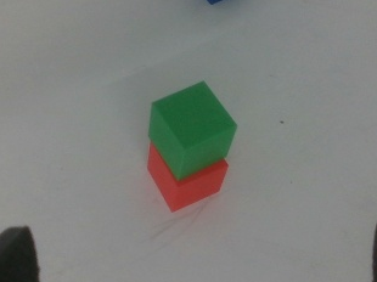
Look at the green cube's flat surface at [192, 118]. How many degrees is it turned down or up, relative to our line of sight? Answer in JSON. {"direction": "up", "degrees": 30}
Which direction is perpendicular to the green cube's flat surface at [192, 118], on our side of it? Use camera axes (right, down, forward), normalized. [0.09, -0.46, -0.88]
